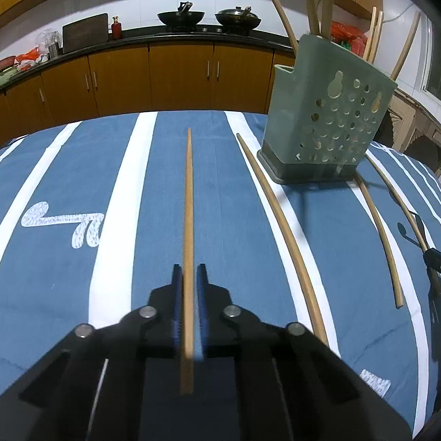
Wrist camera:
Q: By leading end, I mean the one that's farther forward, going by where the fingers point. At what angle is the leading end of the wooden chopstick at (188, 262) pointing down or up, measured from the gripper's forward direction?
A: 36° up
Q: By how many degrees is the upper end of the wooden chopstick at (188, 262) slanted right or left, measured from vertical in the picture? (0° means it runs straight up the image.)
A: 0°
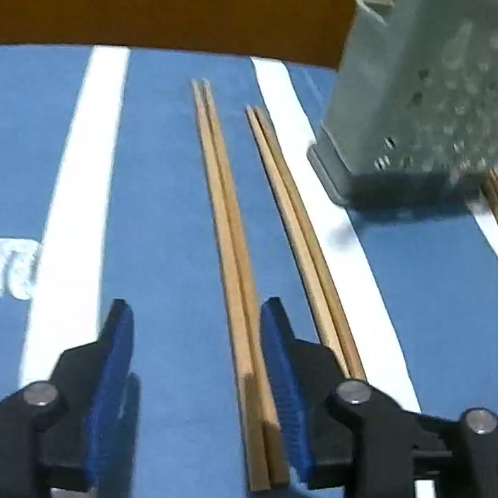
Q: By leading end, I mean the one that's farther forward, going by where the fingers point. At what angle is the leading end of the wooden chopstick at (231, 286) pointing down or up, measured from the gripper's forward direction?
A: 30° up
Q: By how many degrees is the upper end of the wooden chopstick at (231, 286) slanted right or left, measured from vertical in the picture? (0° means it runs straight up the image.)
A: 9° left
